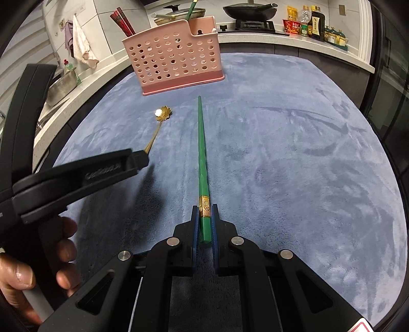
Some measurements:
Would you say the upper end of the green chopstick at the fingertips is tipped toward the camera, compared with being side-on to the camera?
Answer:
no
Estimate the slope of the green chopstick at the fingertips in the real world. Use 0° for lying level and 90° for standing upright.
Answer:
5°
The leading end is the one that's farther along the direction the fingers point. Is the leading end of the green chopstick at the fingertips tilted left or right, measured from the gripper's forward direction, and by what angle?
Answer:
3° left
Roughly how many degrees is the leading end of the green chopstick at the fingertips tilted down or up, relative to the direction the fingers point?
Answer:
36° up
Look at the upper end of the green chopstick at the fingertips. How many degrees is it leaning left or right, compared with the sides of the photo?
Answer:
3° left
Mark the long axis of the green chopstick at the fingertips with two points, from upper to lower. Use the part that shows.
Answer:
(199, 96) and (206, 243)
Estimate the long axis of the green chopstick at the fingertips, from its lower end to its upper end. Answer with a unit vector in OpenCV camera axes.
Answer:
[-0.04, -0.75, 0.66]
